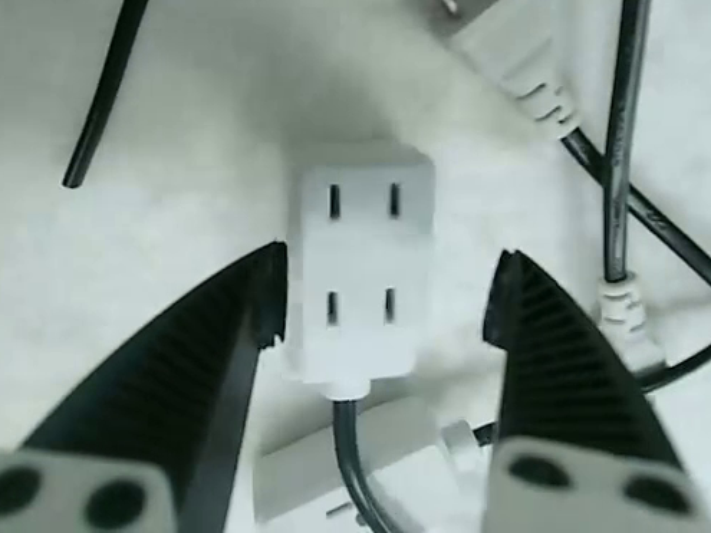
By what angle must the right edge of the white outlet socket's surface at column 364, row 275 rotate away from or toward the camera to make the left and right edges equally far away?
Turn it 17° toward the camera.
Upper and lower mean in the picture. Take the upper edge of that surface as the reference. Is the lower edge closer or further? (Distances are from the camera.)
Further.
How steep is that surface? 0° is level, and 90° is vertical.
6°.
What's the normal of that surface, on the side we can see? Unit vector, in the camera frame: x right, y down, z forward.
(0.27, 0.34, -0.90)
